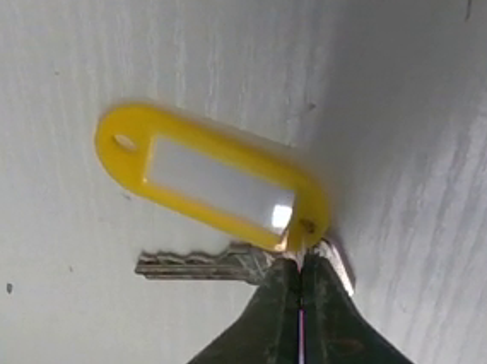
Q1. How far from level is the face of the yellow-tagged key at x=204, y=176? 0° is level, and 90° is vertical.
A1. 6 degrees

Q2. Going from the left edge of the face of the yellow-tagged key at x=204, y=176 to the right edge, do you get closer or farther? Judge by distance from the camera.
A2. closer

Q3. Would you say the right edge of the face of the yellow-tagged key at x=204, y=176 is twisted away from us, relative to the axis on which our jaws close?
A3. no

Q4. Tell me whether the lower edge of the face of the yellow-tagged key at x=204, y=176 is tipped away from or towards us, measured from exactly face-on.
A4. away

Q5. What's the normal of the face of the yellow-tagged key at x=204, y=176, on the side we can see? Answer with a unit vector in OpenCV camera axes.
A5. [-0.29, 0.62, -0.73]

